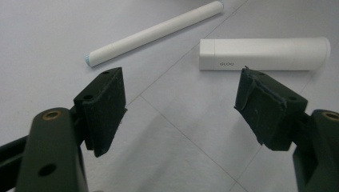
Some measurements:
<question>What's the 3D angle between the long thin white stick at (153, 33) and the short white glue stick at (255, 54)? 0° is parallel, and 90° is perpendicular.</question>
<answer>31°</answer>
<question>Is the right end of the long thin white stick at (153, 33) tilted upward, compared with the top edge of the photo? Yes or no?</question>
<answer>Yes</answer>
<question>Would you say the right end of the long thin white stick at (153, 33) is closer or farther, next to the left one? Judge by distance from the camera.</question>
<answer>Farther</answer>
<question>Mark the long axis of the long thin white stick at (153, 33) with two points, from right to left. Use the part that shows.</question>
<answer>(223, 5) and (86, 61)</answer>
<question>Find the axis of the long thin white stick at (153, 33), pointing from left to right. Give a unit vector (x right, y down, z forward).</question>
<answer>x=0.90, y=-0.42, z=0.10</answer>
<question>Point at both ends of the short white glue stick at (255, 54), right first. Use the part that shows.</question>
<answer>(329, 54) and (199, 54)</answer>
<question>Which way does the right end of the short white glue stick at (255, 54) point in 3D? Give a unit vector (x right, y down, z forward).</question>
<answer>x=0.98, y=0.03, z=-0.18</answer>
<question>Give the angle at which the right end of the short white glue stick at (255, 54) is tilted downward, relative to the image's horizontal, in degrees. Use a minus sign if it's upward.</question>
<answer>0</answer>
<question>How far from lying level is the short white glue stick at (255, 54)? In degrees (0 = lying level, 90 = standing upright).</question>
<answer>1°</answer>
